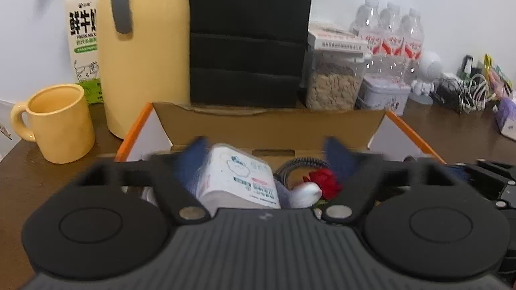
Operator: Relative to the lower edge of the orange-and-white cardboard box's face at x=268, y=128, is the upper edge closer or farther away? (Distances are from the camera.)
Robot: closer
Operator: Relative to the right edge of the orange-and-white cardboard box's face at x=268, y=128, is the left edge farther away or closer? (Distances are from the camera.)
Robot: closer
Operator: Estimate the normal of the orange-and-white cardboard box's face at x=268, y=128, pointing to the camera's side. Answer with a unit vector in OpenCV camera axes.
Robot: [0.09, 0.62, -0.78]
